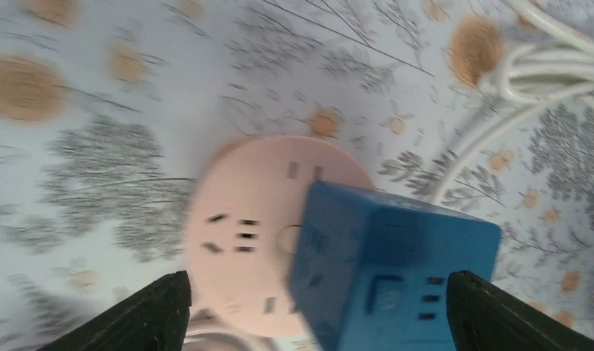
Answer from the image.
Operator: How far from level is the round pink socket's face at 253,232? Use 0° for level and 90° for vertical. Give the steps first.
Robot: Normal (right, down, forward): (0.26, 0.12, -0.96)
Up: (0.27, 0.11, -0.96)
Result: 1°
